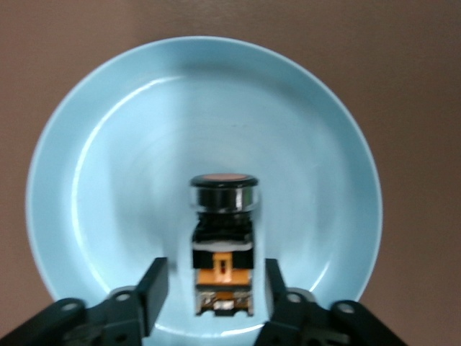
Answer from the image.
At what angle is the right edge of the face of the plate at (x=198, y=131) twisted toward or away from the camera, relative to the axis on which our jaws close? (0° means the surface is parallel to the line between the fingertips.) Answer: 1° toward the camera
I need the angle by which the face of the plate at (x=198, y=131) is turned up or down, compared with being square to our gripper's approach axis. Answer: 3° down
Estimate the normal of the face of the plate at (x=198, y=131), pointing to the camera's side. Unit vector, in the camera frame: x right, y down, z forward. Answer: [-0.03, 0.13, -0.99]
